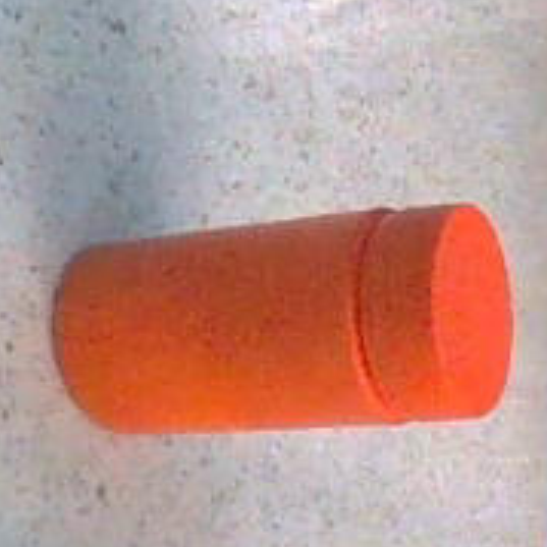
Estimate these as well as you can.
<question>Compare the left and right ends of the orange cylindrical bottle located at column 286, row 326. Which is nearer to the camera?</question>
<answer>right</answer>
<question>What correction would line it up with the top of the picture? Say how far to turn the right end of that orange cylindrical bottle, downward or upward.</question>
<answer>turn it down by 6°</answer>
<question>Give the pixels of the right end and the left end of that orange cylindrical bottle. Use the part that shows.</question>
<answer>column 510, row 304 and column 55, row 350</answer>
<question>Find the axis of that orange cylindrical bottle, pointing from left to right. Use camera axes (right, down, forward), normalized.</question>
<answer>x=0.87, y=-0.12, z=-0.48</answer>
